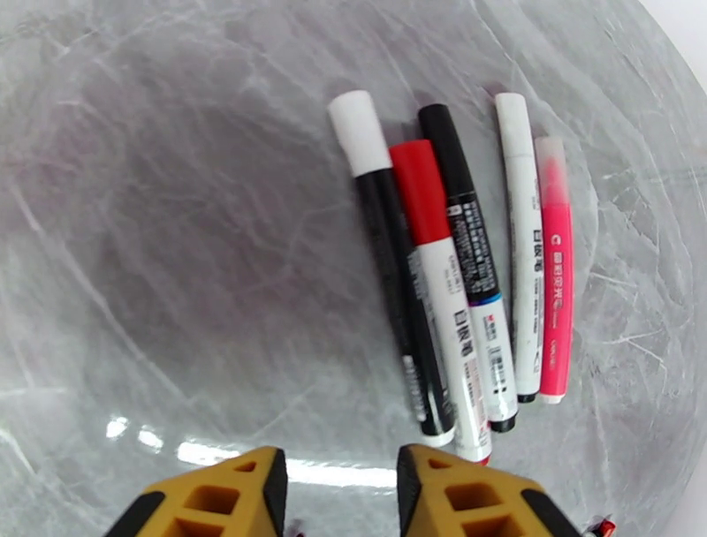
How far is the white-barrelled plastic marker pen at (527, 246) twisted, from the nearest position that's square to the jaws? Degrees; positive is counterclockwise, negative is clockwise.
3
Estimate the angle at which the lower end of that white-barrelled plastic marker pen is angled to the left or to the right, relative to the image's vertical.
right by 3°
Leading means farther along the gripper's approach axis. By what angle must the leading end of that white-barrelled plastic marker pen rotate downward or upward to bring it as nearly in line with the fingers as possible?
turn it down by 66°
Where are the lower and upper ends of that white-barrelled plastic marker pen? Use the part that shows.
(523, 402) and (509, 92)
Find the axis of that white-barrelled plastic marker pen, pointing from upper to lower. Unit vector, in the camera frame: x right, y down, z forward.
(0.05, 1.00, 0.03)
